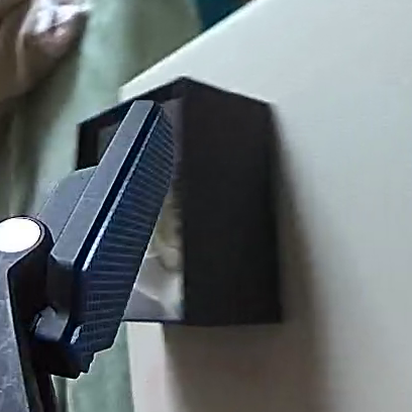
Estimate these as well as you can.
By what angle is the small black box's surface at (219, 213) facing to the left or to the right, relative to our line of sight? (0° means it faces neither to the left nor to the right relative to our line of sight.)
41° right.
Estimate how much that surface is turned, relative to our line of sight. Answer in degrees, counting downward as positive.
-10
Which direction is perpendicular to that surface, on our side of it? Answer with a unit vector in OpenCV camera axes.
(0.63, -0.14, -0.76)
